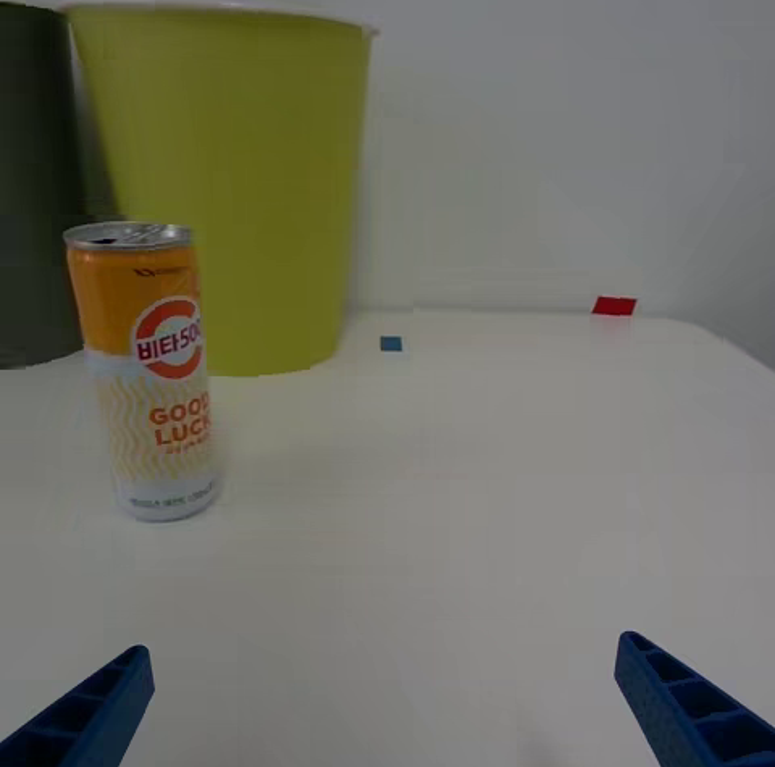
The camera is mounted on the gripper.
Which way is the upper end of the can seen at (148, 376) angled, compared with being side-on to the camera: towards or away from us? Towards.
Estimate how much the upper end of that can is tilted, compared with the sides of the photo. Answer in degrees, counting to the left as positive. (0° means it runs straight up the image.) 11
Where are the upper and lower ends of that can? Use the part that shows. (119, 221) and (175, 519)
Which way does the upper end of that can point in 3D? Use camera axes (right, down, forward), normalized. (0.02, -0.92, -0.40)
